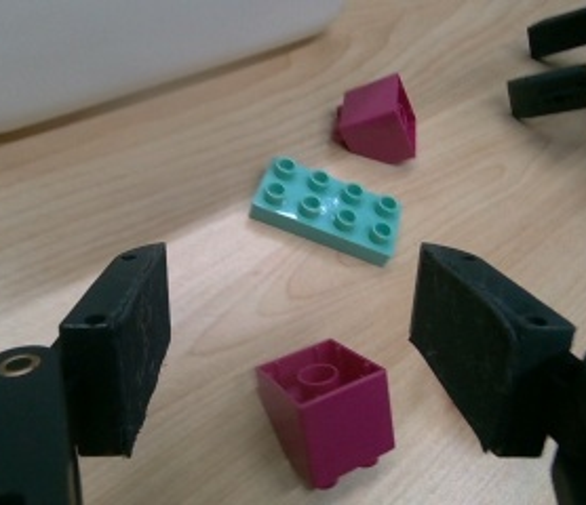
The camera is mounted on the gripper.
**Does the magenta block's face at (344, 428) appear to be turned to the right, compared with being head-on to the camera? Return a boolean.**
true

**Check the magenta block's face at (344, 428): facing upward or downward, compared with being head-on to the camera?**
down

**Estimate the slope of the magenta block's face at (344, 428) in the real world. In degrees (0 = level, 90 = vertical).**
43 degrees

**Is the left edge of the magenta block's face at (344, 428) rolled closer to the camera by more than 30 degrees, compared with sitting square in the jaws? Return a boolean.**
false

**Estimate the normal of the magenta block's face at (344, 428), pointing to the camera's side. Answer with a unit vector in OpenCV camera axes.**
[0.40, 0.17, -0.90]

